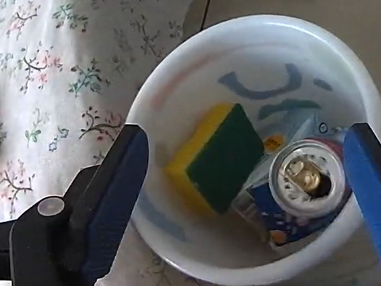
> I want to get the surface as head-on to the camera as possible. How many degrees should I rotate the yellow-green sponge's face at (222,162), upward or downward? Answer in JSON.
{"turn": "up", "degrees": 7}
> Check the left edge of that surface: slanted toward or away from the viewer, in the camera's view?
toward
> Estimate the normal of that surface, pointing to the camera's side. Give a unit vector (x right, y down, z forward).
x=0.57, y=0.06, z=-0.82
